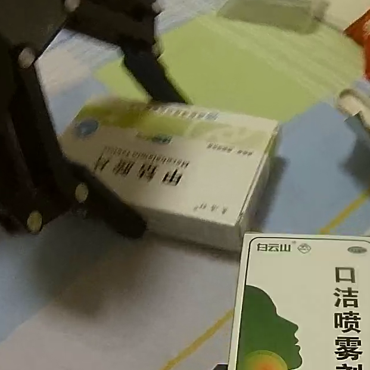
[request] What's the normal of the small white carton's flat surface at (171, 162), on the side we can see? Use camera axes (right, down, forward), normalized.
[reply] x=-0.20, y=-0.58, z=-0.79
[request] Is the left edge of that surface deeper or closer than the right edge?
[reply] Deeper
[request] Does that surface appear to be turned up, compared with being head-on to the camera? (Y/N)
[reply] Y
